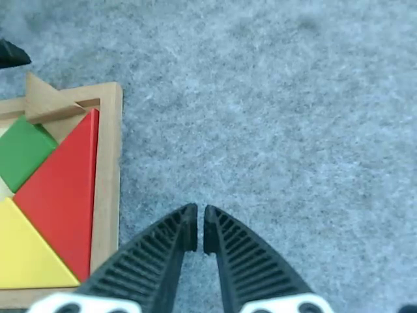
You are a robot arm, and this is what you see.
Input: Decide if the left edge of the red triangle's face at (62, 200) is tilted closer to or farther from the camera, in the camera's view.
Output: farther
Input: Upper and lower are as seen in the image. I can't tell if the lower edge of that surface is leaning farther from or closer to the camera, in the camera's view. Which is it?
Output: closer
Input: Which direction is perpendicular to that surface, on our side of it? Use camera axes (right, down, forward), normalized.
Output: x=-0.21, y=-0.24, z=-0.95
